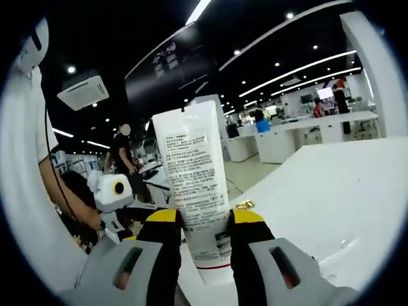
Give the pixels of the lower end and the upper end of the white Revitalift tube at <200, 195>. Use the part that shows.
<216, 284> and <187, 103>
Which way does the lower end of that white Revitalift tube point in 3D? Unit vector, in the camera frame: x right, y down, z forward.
(0.14, 0.99, 0.02)
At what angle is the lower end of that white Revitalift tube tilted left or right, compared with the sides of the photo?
9° right
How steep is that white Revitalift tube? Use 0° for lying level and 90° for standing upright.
79°
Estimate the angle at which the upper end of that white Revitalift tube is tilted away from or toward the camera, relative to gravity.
5° away
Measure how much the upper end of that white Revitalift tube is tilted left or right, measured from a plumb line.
10° right
